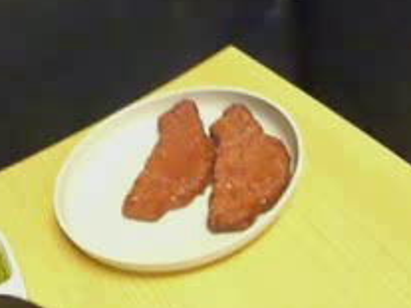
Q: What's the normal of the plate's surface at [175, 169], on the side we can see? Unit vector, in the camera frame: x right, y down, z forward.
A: x=-0.26, y=-0.58, z=-0.77
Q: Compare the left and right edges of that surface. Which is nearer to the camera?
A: the right edge
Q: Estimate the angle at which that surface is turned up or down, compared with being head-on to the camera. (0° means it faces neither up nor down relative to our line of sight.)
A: 36° up
